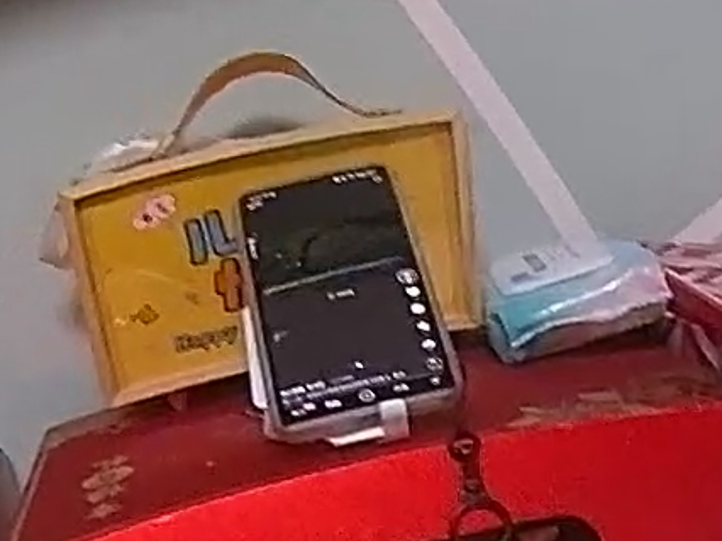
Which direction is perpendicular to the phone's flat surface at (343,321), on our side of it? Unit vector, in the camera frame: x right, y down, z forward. (-0.09, -0.70, -0.71)
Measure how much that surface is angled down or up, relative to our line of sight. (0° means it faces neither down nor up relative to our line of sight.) 42 deg up.
